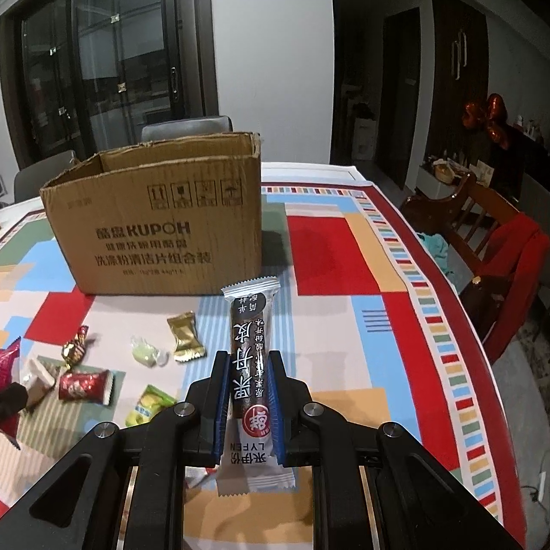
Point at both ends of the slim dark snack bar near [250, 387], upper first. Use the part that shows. [247, 277] and [252, 495]
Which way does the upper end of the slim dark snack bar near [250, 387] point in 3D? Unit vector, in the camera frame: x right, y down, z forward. x=-0.08, y=-0.75, z=0.66
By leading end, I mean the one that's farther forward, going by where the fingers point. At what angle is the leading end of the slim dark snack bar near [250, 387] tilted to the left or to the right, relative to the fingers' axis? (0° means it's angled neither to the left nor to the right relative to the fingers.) 1° left
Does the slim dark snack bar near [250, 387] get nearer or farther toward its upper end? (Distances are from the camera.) Farther
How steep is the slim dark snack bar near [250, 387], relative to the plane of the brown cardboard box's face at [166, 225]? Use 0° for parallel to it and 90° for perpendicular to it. 81°
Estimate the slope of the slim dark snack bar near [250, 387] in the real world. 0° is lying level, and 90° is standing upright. 7°
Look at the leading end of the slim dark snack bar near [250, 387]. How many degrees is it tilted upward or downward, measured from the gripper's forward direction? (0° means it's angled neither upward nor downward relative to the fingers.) 36° up
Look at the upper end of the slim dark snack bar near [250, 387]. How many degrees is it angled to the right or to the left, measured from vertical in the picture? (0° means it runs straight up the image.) 1° left
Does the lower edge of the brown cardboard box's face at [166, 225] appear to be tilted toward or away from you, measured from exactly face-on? Away
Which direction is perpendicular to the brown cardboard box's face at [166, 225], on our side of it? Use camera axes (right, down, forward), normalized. x=0.04, y=0.64, z=-0.76
